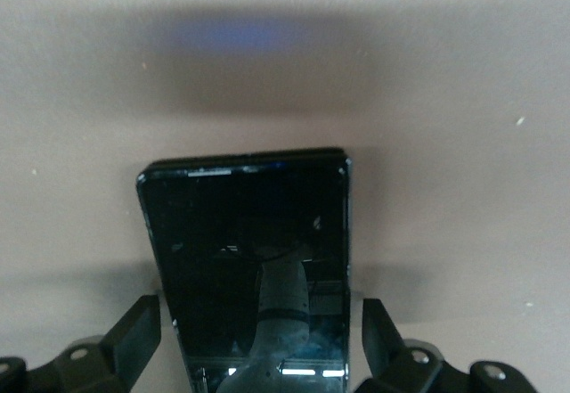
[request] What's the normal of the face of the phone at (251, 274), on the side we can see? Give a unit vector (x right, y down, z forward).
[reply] [-0.02, 0.41, -0.91]
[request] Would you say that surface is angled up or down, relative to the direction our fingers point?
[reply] Down.
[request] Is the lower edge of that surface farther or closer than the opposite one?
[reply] Farther.
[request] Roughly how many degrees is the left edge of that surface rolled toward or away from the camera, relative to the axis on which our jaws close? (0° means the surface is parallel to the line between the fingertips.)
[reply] 2 degrees away from the camera.
